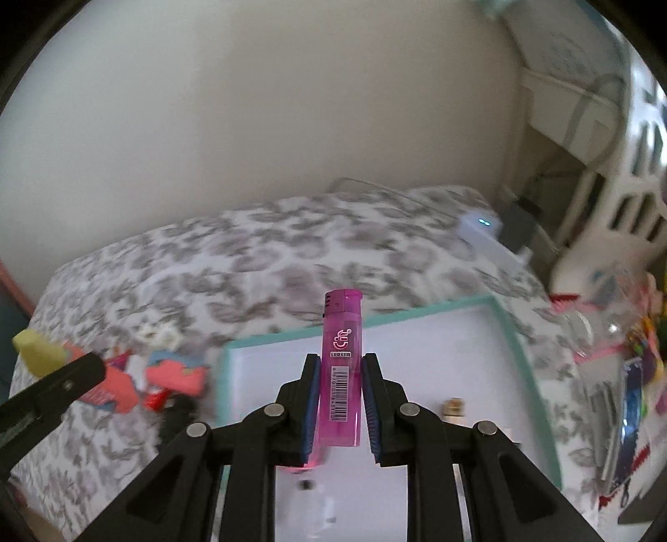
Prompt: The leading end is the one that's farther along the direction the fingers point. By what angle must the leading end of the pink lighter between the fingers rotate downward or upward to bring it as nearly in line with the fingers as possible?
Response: Turn it down by 56°

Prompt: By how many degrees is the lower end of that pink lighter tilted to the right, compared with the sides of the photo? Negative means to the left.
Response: -2

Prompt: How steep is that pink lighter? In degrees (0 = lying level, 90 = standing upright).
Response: 18°

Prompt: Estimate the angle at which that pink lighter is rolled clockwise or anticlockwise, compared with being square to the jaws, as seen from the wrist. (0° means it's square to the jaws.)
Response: Clockwise by 2°

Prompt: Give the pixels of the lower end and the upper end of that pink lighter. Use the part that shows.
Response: (339, 446) and (343, 289)

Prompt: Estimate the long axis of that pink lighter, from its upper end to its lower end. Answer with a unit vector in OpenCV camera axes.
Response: x=-0.04, y=0.91, z=-0.41

